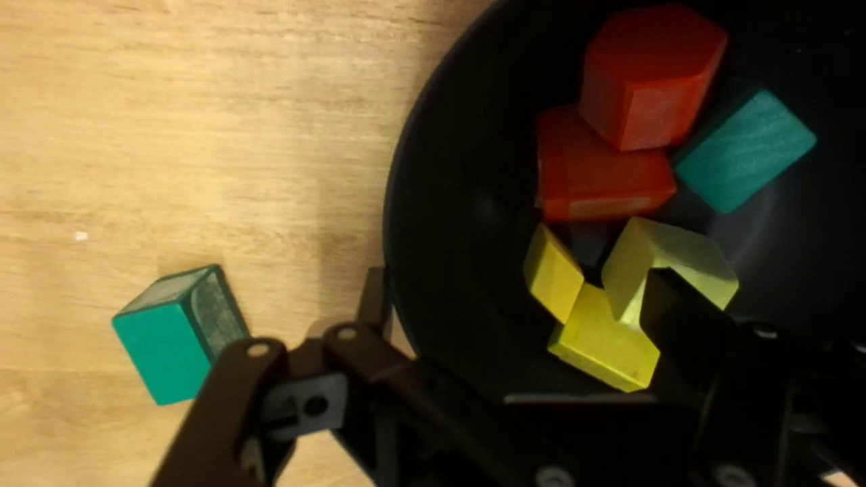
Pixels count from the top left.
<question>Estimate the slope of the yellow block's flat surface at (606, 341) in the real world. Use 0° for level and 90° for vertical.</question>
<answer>44 degrees</answer>
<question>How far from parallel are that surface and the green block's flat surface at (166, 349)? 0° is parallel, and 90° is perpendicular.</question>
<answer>43 degrees</answer>
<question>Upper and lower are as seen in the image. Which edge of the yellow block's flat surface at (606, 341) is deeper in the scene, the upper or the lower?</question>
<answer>upper</answer>
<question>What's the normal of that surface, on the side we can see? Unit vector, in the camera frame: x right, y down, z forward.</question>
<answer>[-0.10, -0.38, -0.92]</answer>
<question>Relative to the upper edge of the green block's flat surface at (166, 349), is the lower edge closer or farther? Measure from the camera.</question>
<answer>farther</answer>
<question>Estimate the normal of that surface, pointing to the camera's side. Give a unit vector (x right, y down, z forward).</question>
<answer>[0.06, 0.34, -0.94]</answer>
